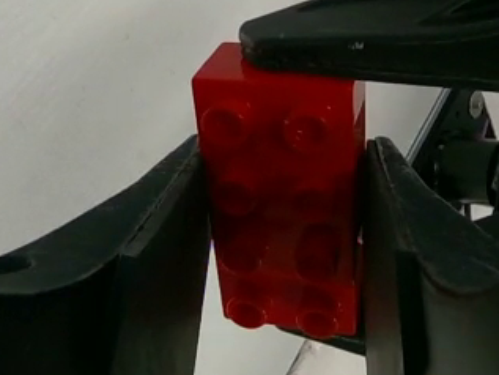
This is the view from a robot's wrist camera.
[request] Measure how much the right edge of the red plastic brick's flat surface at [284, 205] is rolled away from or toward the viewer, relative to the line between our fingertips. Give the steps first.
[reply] Normal (right, down, forward): [-0.24, 0.50, -0.83]
Line between the fingertips: [1.00, 0.01, -0.09]
Result: 9 degrees toward
